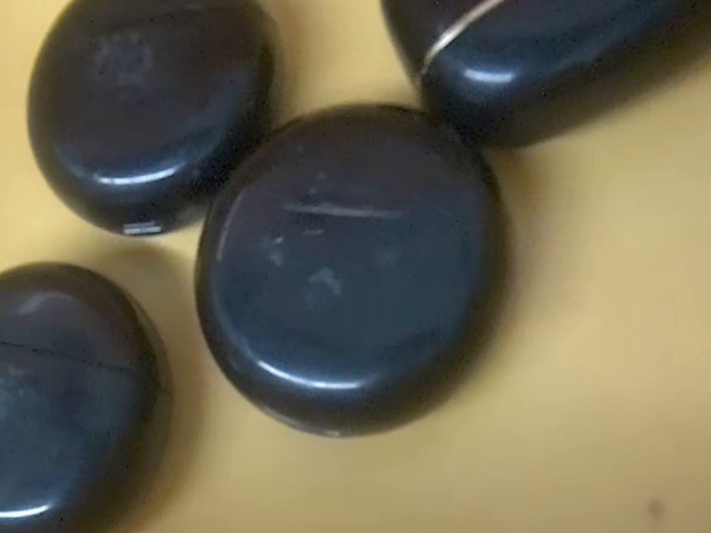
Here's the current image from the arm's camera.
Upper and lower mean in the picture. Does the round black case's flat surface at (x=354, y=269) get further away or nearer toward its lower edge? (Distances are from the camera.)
nearer
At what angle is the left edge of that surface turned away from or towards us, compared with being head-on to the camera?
away by 6°
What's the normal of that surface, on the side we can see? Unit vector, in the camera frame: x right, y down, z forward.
[-0.09, -0.36, -0.93]
